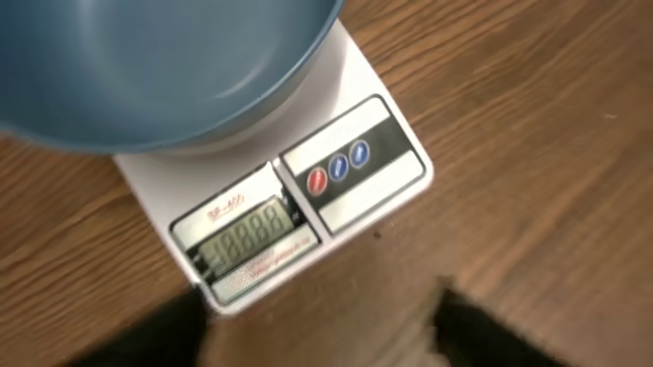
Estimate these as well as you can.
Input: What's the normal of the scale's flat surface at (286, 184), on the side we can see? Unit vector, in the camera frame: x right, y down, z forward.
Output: x=0.06, y=0.00, z=-1.00
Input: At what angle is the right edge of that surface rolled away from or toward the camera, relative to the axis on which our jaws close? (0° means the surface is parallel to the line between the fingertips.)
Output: 3° away from the camera
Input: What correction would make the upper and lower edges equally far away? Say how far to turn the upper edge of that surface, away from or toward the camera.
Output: 0°
